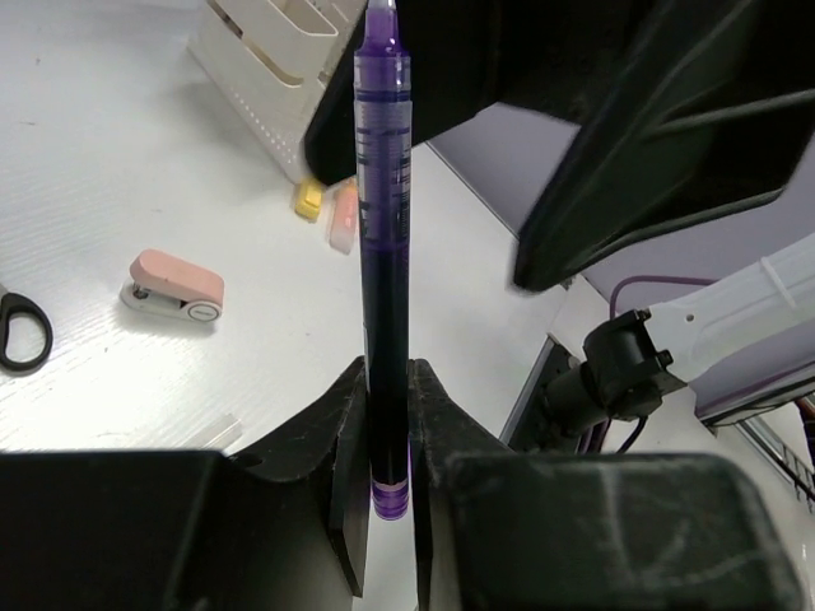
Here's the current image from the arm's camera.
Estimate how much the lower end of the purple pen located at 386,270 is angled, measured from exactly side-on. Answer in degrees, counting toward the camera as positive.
-33
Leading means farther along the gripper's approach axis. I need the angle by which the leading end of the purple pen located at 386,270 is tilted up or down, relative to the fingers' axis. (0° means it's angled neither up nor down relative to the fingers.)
69° up
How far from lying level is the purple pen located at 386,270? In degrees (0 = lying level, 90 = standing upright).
51°
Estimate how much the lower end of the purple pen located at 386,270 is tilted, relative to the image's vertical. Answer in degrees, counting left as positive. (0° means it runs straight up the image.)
-1
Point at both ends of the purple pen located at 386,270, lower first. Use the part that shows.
391,518 and 382,0
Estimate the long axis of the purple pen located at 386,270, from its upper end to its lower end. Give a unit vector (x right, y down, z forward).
x=-0.01, y=0.87, z=0.49
